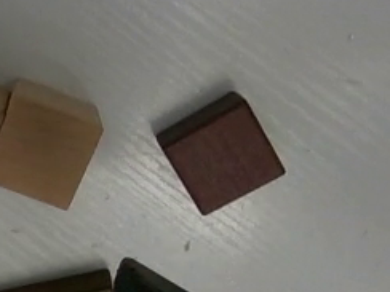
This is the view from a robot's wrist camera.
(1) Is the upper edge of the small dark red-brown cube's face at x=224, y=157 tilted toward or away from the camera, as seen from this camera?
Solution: toward the camera
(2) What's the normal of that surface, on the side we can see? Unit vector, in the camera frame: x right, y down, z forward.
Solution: x=0.18, y=0.31, z=-0.93
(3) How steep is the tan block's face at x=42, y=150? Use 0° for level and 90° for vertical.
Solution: 3 deg
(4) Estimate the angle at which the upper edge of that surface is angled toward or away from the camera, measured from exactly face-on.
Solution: toward the camera by 16 deg
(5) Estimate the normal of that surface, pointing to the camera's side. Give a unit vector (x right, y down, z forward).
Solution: x=0.19, y=0.26, z=-0.94
